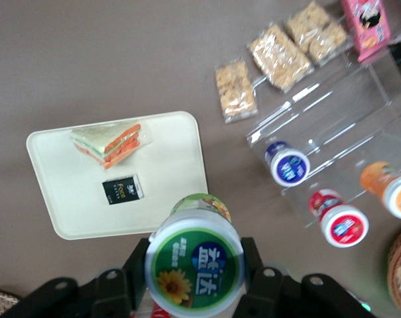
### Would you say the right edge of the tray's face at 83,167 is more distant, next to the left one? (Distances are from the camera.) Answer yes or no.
No

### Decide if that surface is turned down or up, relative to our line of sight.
Down

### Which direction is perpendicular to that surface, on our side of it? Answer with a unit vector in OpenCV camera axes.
x=-0.10, y=0.26, z=-0.96

